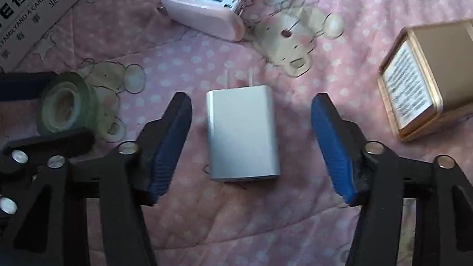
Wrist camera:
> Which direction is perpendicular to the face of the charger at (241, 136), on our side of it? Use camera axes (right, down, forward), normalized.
x=-0.13, y=-0.19, z=-0.97
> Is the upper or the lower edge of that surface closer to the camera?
the lower edge
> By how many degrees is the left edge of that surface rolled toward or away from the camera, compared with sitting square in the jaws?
away from the camera by 5 degrees
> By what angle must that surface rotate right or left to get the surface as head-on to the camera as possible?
turn it right by 6 degrees
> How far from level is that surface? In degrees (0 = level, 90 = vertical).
3 degrees
